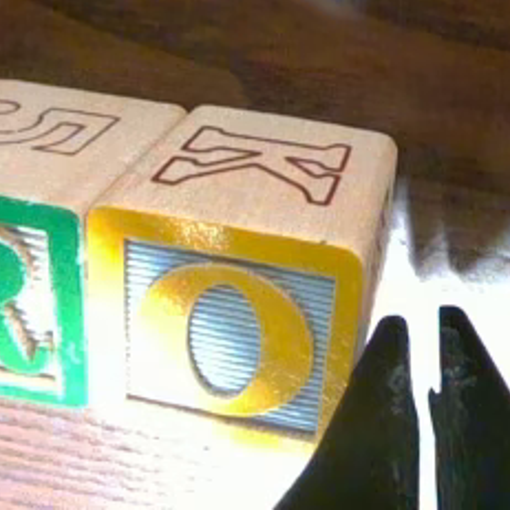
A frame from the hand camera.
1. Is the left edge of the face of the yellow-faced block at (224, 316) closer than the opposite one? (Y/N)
N
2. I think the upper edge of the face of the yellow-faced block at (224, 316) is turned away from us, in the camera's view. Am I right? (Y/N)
N
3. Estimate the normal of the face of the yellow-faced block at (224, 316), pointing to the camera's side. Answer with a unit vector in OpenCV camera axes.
[-0.25, 0.50, -0.83]
